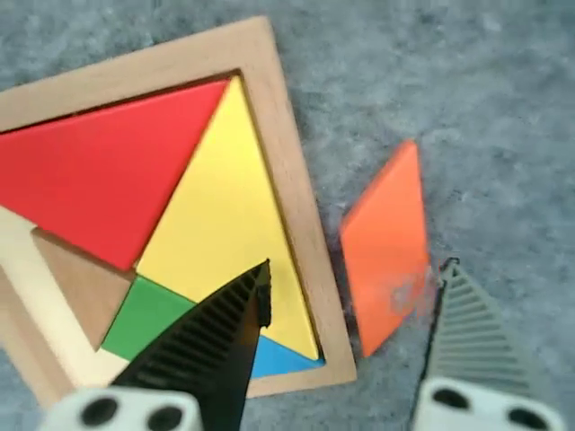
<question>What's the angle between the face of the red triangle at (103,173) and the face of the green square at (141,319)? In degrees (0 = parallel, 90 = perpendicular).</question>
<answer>5°</answer>
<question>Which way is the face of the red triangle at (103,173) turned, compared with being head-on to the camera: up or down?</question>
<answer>Down</answer>
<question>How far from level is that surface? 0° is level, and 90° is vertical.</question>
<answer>2°</answer>
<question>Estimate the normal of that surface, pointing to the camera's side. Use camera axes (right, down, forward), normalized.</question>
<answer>(-0.02, 0.42, -0.91)</answer>
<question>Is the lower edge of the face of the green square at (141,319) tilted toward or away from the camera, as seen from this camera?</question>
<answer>Away from the camera</answer>
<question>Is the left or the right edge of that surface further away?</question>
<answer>The left edge</answer>
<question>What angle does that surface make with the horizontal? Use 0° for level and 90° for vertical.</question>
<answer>4°</answer>
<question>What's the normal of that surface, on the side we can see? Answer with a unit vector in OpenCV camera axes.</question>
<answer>(-0.10, 0.38, -0.92)</answer>
